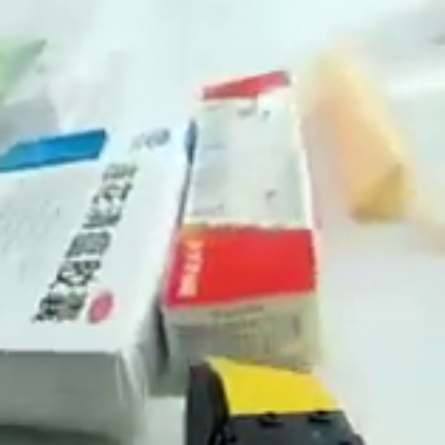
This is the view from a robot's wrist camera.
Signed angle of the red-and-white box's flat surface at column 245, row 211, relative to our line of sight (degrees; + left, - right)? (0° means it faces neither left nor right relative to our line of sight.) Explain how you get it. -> Normal (right, down, forward): [-0.07, -0.84, -0.54]
Result: 6
